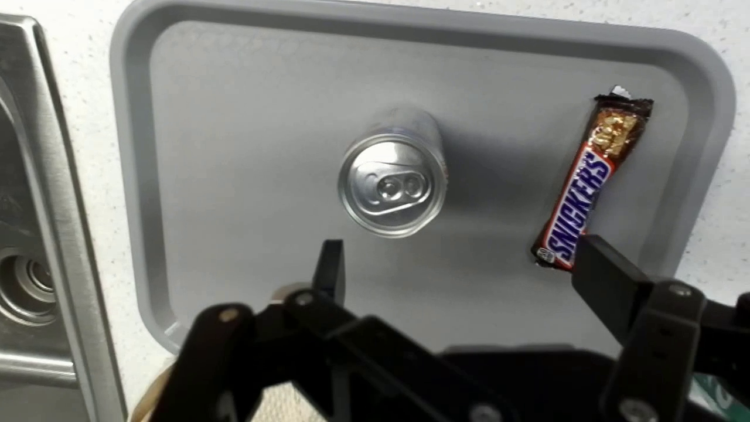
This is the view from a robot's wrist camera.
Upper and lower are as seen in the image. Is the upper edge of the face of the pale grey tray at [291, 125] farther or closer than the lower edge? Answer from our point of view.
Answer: Closer.
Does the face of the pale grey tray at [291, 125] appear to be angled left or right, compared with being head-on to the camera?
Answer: Left.
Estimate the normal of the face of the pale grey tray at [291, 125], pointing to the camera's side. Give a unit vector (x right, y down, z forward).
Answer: [-0.11, 0.35, -0.93]
